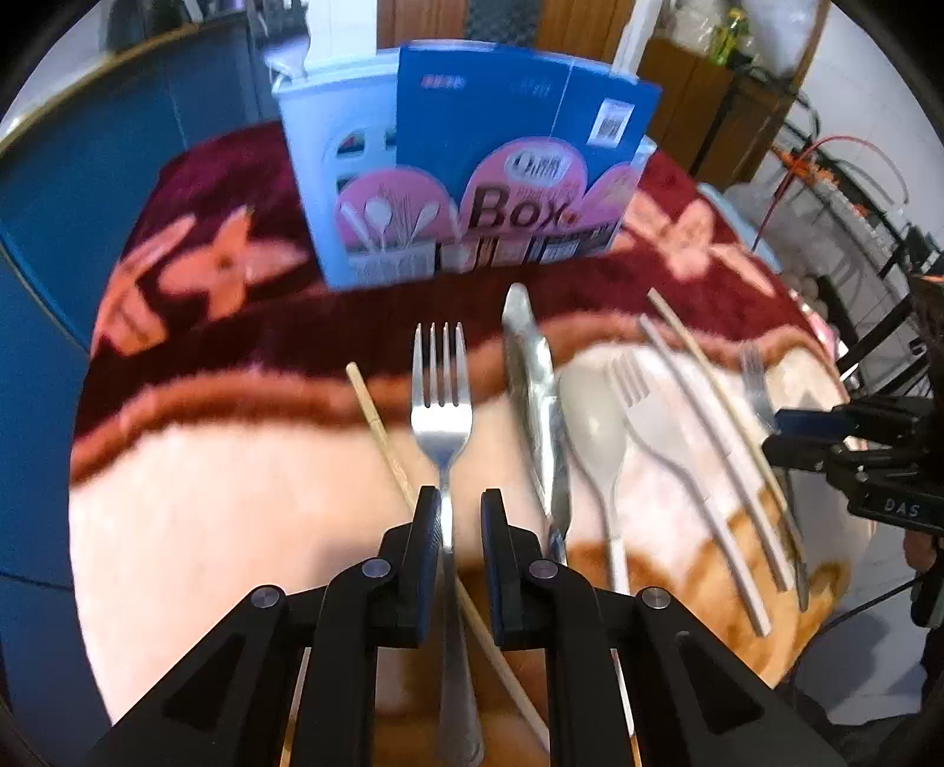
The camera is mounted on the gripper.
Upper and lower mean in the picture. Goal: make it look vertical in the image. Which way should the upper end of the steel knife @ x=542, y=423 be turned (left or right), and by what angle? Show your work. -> Ends: upper x=510, y=284; lower x=565, y=563
Result: Turn it right by 11 degrees.
